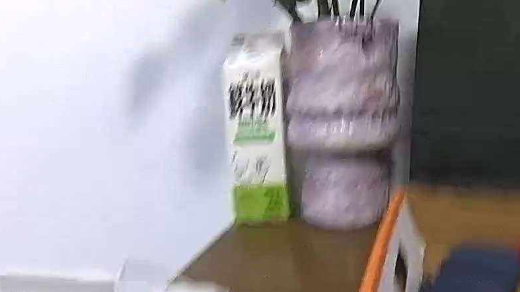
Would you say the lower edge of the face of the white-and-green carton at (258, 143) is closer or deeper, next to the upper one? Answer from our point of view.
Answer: Deeper.
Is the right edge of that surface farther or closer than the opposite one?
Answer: Closer.
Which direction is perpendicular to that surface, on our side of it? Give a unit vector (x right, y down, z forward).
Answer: [-0.24, 0.19, -0.95]
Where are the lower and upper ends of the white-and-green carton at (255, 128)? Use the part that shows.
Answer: (264, 223) and (253, 33)
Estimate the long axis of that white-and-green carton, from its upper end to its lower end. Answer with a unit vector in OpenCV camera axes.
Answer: [0.10, 0.98, 0.16]
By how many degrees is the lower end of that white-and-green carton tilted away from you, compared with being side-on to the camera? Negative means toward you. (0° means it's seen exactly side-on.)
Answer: 8
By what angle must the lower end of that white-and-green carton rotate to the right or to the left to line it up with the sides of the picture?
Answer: Turn it 3° left.
